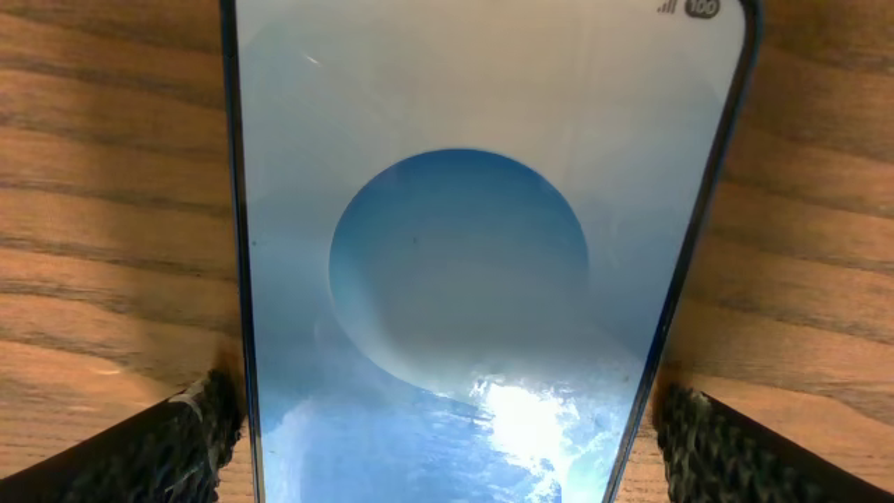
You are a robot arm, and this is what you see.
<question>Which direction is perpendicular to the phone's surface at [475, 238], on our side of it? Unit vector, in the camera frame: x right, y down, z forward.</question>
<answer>x=0.00, y=0.38, z=-0.93</answer>
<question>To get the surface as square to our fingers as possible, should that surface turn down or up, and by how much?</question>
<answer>turn it 4° down</answer>
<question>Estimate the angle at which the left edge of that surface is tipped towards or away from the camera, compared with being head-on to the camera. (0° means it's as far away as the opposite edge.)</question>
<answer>3° towards the camera</answer>
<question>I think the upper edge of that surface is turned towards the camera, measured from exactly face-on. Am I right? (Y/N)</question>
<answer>Y</answer>
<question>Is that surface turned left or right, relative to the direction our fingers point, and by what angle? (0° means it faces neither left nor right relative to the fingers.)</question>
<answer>0°</answer>
